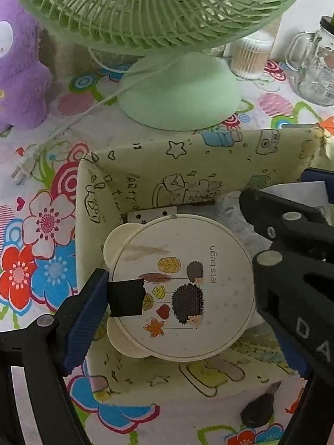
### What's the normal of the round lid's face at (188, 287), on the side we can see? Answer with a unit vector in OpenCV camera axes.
x=-0.06, y=-0.28, z=-0.96

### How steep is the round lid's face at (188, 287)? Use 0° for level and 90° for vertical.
5°.

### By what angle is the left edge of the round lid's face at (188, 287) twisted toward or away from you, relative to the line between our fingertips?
Away from me by 1°.

